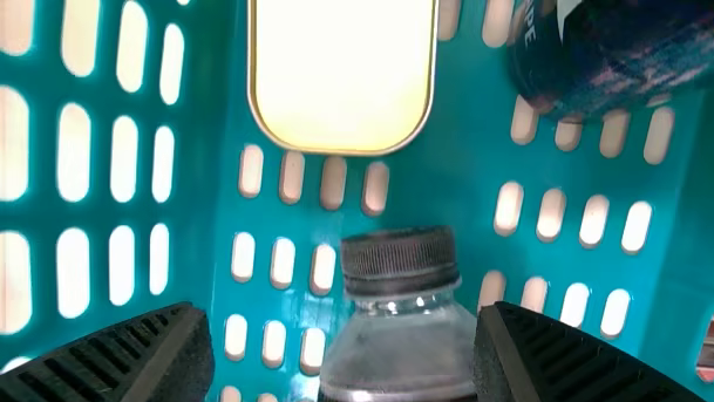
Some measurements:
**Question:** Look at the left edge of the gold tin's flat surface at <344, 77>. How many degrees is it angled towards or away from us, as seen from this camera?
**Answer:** Away from us by 5°

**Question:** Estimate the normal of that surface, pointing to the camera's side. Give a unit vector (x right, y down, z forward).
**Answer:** [-0.06, 0.02, -1.00]

